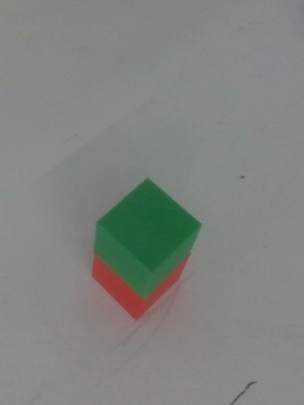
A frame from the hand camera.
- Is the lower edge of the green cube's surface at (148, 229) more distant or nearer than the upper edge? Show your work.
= Normal (right, down, forward): x=0.11, y=-0.35, z=-0.93
Result: nearer
